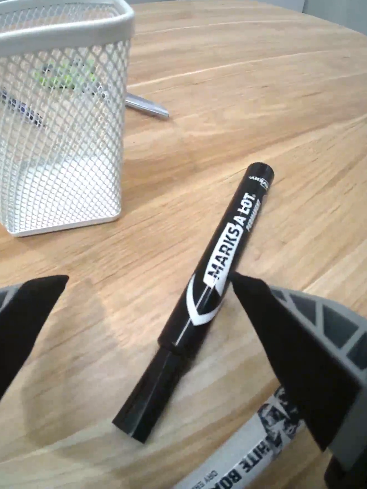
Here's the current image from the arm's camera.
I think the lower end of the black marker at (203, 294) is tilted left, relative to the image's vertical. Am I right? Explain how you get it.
Ends: lower (129, 434); upper (263, 163)
Result: yes
